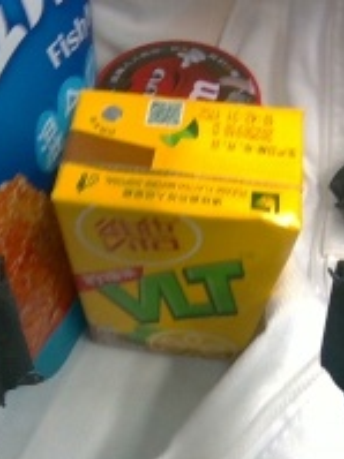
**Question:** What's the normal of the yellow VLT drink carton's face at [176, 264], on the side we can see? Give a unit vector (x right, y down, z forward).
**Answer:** [-0.12, 0.81, -0.57]

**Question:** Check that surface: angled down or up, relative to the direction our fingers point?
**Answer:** Down

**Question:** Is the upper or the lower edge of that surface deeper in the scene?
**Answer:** Lower

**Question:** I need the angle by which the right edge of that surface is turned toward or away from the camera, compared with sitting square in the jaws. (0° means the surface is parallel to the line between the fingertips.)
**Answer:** Toward by 10 degrees

